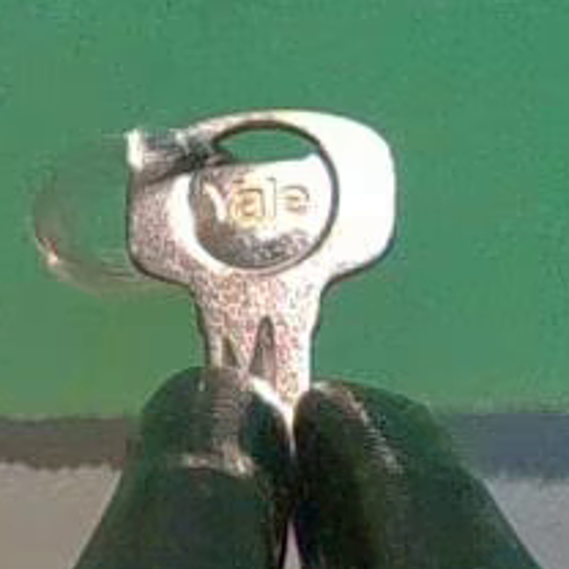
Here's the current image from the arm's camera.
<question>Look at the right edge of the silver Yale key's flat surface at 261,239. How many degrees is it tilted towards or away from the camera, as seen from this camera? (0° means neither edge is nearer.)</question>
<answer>0 deg</answer>
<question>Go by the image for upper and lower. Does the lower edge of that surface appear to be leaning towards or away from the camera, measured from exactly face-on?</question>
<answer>Towards</answer>
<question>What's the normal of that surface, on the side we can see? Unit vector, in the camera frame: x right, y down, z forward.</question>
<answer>(0.02, -0.53, -0.85)</answer>
